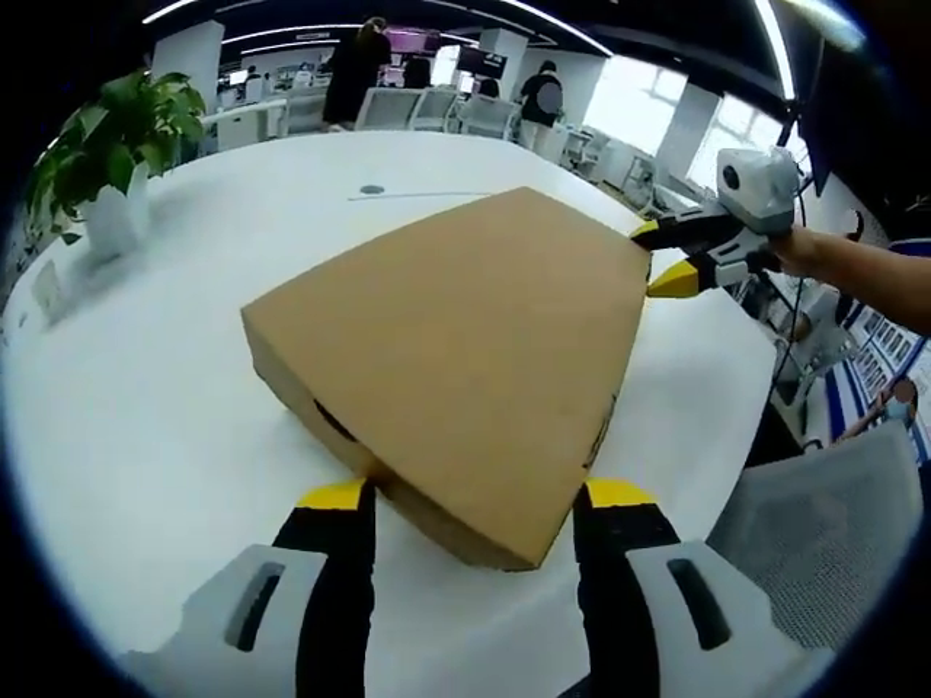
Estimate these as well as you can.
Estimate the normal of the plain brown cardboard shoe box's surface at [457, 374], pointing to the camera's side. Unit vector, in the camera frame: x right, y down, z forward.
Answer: [0.18, -0.63, -0.75]
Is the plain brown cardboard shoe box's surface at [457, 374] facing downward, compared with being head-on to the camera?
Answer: No
